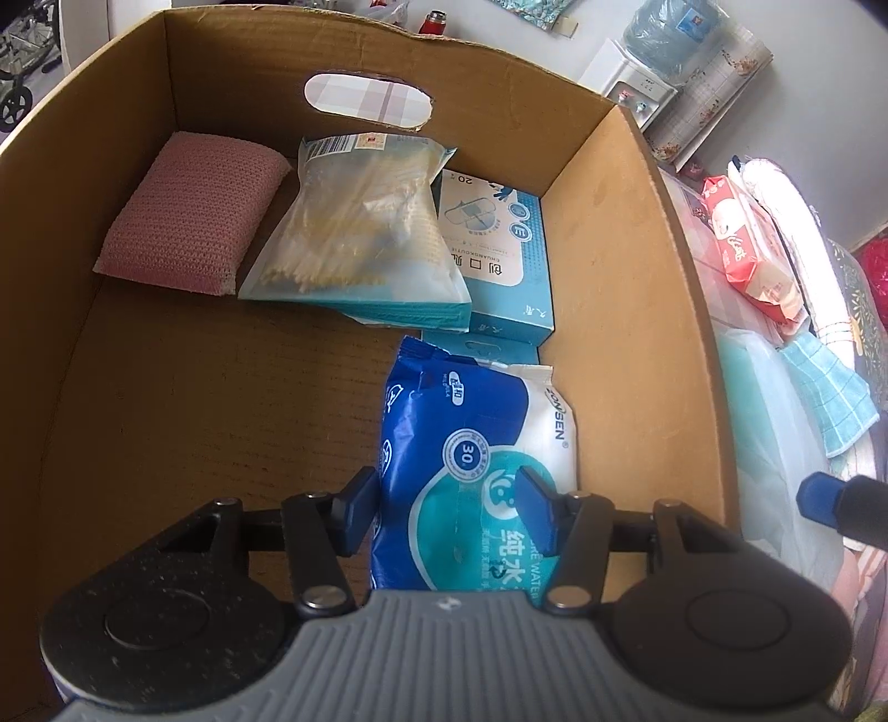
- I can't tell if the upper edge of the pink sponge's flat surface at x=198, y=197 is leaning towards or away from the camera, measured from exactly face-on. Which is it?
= away
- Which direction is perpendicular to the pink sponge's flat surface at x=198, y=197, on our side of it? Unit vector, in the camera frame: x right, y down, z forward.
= x=0.33, y=-0.36, z=-0.87
